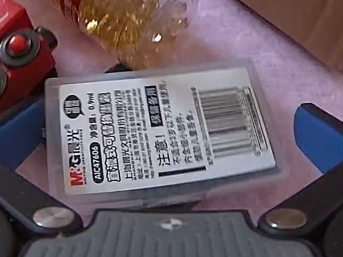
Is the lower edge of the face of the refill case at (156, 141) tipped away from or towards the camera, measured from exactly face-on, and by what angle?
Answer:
Towards the camera by 21°
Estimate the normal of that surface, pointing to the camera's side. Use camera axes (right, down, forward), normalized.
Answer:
x=0.09, y=-0.38, z=-0.92
